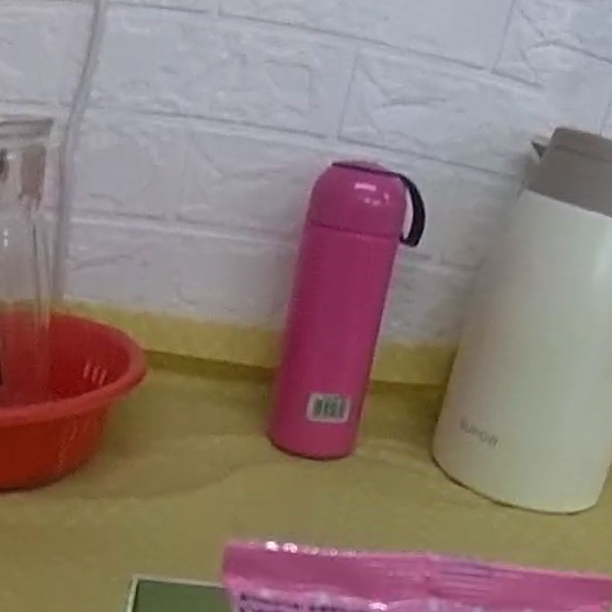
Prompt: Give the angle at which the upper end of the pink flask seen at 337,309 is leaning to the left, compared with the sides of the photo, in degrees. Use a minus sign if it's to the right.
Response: -15

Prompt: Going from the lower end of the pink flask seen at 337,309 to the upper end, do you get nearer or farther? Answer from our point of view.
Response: nearer

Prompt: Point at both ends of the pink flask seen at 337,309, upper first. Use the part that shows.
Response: 377,164 and 300,455

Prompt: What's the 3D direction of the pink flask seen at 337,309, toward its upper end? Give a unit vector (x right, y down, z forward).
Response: [0.23, -0.96, -0.19]

